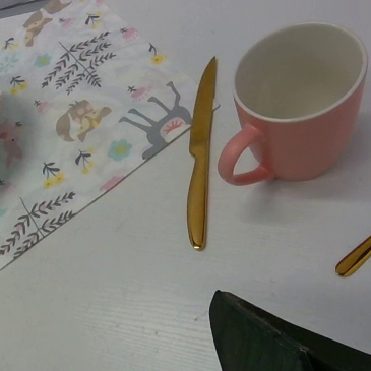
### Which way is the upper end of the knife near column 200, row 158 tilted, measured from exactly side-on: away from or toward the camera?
away

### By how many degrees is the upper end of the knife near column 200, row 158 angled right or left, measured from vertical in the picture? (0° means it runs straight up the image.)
3 degrees right

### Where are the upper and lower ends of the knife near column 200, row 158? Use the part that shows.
column 206, row 57 and column 195, row 250

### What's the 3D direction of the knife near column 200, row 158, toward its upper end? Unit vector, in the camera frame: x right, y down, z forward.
(0.05, -0.87, 0.49)

